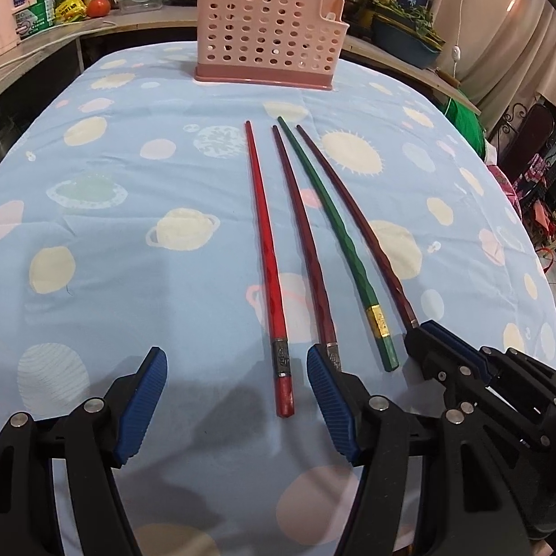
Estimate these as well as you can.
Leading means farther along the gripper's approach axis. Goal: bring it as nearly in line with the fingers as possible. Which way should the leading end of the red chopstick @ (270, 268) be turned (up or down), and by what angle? Turn it 47° down.
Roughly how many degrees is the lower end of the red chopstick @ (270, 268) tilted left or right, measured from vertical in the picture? 7° right.
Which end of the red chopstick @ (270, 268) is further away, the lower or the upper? The upper end.
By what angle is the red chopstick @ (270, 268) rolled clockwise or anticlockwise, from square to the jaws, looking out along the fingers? 4° anticlockwise.
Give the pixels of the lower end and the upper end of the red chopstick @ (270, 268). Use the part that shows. (285, 417) and (247, 120)
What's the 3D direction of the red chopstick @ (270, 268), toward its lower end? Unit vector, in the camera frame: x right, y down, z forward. (0.12, 0.89, -0.44)
